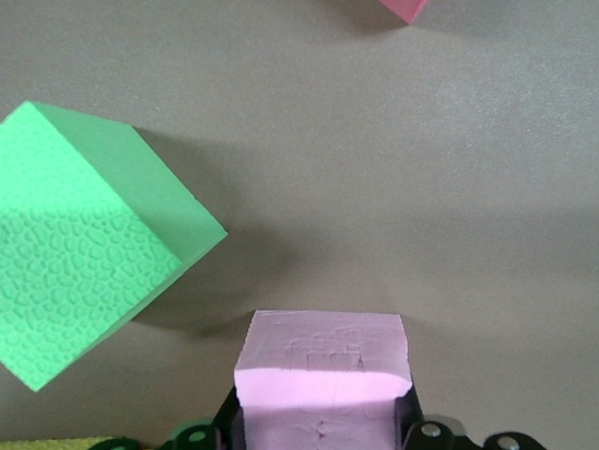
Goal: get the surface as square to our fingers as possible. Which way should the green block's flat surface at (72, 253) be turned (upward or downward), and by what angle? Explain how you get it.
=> Normal (right, down, forward): [-0.09, 0.13, -0.99]
Fingers: [0.11, -0.08, 0.99]
Result: Turn it up by 3 deg
